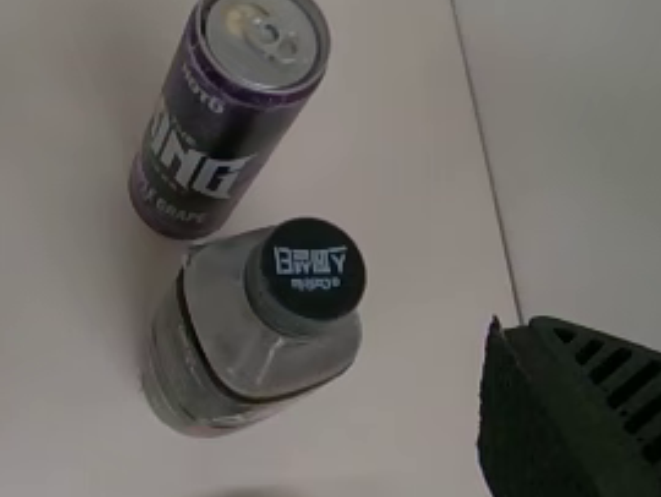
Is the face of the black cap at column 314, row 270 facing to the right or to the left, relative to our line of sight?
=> to the right
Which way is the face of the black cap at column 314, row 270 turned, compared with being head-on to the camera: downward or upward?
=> upward
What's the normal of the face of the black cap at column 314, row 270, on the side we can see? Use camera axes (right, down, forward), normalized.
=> [0.35, -0.35, -0.87]
